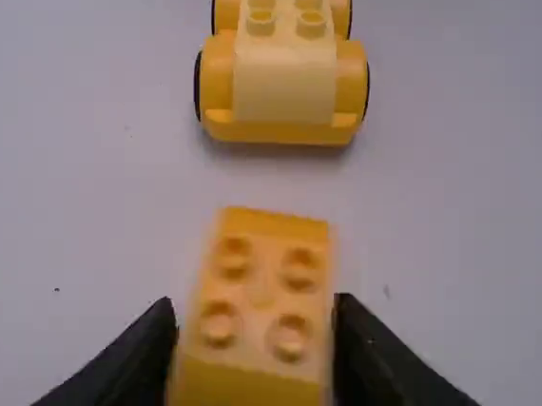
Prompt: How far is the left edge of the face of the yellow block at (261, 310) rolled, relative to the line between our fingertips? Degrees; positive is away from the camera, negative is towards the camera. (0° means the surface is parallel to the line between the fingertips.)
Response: -1

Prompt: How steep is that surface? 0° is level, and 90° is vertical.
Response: 1 degree

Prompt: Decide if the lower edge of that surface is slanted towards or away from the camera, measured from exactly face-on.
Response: towards

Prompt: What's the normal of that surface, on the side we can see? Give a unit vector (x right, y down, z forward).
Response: (0.05, -0.55, -0.83)

